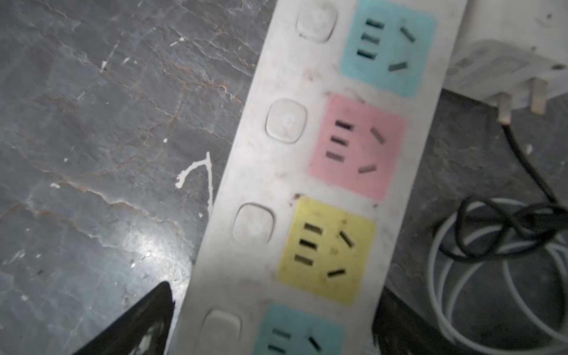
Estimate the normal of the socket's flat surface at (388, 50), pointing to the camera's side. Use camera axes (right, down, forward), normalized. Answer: [0.08, -0.02, -1.00]
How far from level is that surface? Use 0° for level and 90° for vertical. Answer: 0 deg.
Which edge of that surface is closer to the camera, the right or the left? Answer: The left edge.
